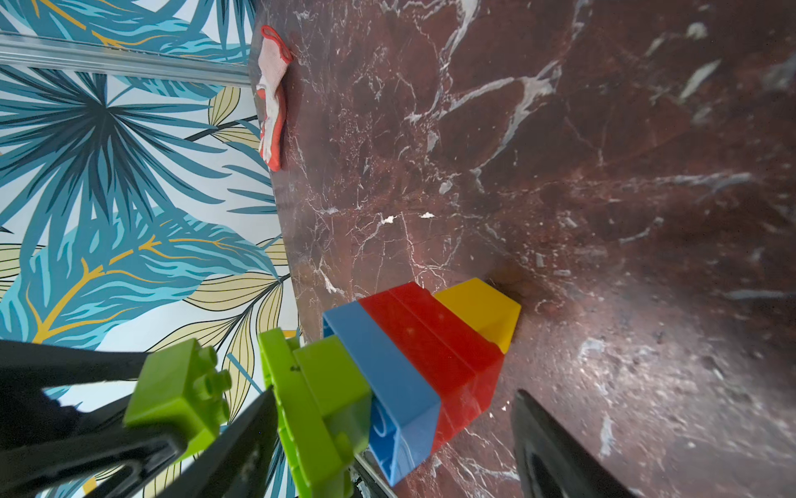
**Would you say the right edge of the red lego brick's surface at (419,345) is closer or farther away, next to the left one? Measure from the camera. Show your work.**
Normal (right, down, forward): x=0.09, y=-0.89, z=-0.44
Result: Farther away.

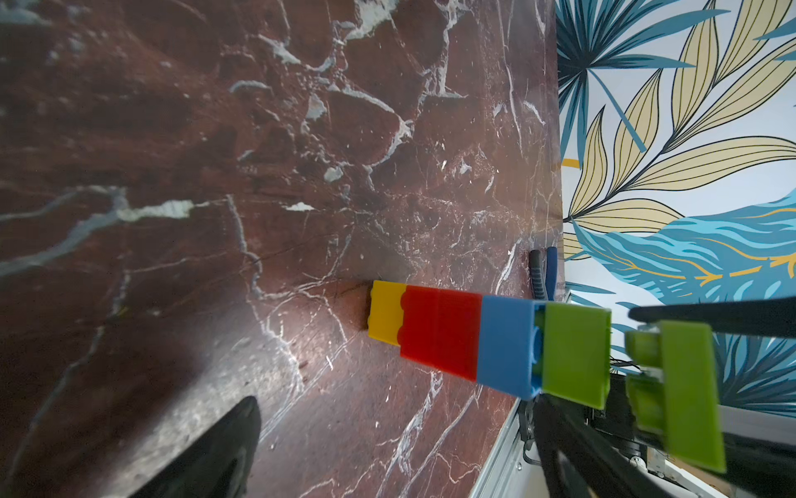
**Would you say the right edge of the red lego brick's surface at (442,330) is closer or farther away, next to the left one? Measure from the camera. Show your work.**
Normal (right, down, forward): x=-0.68, y=-0.22, z=-0.70
Result: Closer.

